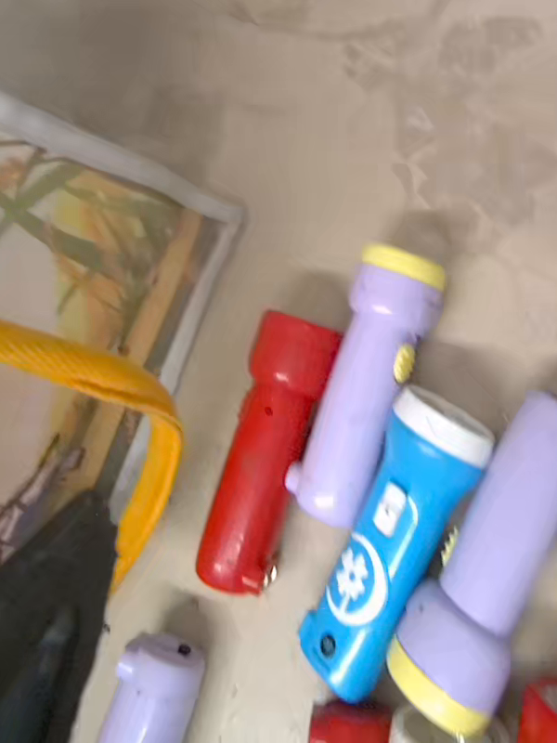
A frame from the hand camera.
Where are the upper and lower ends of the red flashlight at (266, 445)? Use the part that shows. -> (301, 319) and (226, 592)
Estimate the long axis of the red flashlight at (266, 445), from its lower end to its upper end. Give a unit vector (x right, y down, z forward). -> (0.27, -0.96, -0.09)
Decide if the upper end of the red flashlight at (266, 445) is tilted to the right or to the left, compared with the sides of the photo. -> Right.
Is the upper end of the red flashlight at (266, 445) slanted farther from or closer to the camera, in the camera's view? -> Closer.
